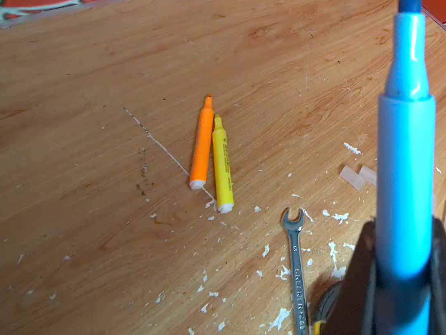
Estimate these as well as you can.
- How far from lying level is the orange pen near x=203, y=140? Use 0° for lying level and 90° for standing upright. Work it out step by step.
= Ends: upper x=209, y=94; lower x=196, y=189
Axis, lower to upper (right, down, forward): [0.01, -0.91, 0.42]
Up: [-0.15, -0.41, -0.90]
Result: 0 degrees
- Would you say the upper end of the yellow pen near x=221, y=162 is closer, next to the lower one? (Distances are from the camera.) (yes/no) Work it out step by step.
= Ends: upper x=217, y=115; lower x=226, y=213
Axis, lower to upper (right, down, forward): [-0.14, -0.89, 0.43]
Result: no
